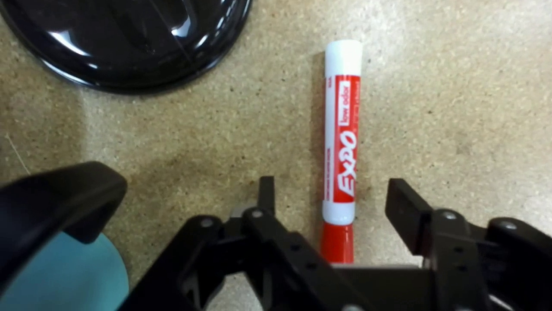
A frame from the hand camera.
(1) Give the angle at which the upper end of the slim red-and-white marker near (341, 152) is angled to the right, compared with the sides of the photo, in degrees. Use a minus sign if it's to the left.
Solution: 3
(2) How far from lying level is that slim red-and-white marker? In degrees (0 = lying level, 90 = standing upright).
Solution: 3 deg
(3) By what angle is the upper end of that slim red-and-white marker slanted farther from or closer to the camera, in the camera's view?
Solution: 8 deg closer
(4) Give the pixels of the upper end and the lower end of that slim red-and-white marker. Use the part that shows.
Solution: (346, 40) and (336, 263)
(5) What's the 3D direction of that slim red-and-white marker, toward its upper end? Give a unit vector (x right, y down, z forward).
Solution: x=0.02, y=-0.99, z=-0.13
